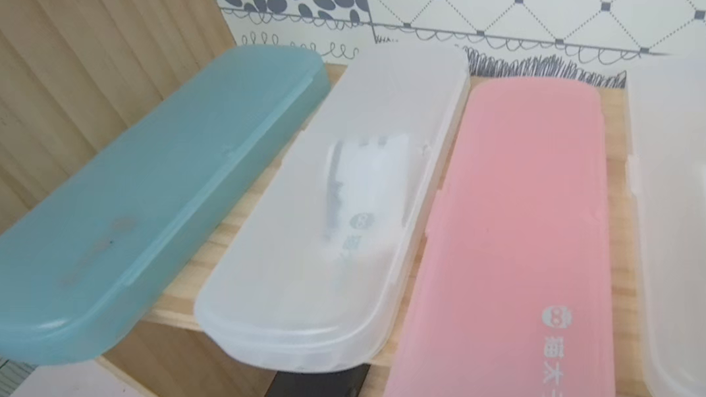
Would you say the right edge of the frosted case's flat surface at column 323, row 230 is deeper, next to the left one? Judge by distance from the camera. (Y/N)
N

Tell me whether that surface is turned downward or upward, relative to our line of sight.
upward

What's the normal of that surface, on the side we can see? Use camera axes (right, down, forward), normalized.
(-0.27, -0.74, -0.62)

